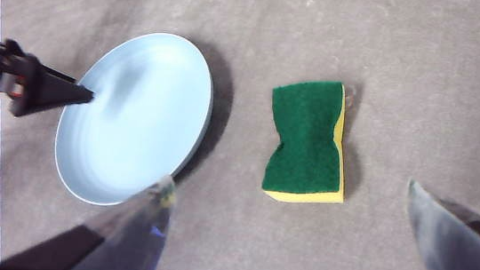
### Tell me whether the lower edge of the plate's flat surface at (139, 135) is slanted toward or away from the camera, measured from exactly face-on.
toward the camera

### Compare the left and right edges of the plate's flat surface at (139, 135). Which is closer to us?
the right edge

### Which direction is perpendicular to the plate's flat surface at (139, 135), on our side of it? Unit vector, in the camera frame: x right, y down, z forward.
x=-0.44, y=-0.35, z=-0.83

